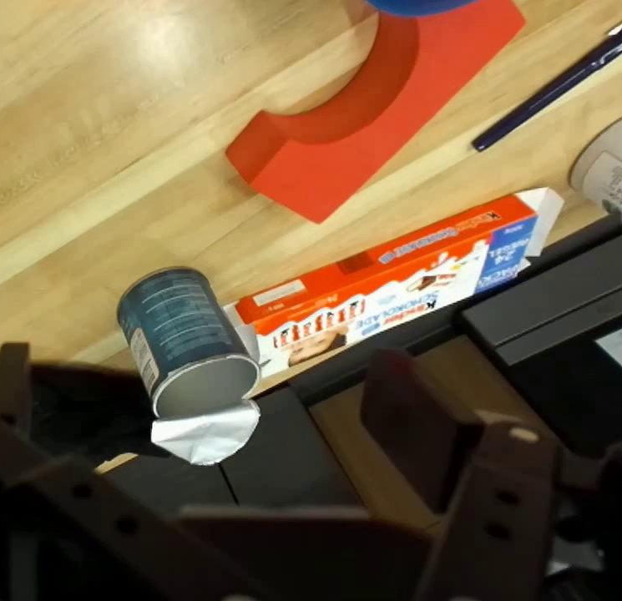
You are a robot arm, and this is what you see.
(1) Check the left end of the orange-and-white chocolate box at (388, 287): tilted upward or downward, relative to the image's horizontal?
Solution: Down.
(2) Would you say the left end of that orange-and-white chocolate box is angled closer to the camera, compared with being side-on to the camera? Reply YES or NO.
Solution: YES
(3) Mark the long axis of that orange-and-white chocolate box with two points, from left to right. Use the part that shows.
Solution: (243, 349) and (568, 210)
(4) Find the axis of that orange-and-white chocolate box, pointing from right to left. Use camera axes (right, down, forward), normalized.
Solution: x=-0.88, y=0.40, z=-0.26
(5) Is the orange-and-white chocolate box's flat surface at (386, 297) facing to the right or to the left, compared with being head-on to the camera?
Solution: Right.
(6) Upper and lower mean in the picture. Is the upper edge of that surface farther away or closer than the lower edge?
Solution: Closer.
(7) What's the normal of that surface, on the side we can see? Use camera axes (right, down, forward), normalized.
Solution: x=0.47, y=0.68, z=-0.56
